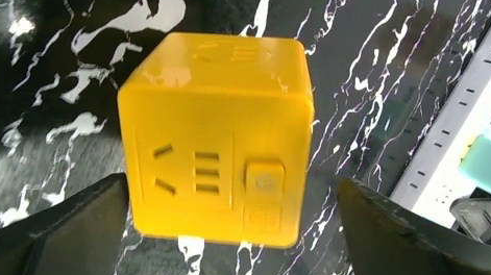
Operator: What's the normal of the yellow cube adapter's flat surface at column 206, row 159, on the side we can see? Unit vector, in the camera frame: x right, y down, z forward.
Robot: (-0.08, 0.45, -0.89)
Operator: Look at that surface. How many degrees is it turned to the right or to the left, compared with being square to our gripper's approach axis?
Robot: left by 6°
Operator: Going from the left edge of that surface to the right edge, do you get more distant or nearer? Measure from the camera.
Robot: nearer
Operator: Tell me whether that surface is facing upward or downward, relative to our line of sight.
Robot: down
